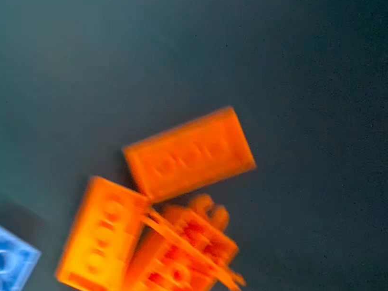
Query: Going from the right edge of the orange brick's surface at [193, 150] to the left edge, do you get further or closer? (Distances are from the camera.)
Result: closer
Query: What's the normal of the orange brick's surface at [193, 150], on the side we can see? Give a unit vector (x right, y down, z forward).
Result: x=0.58, y=-0.10, z=-0.81
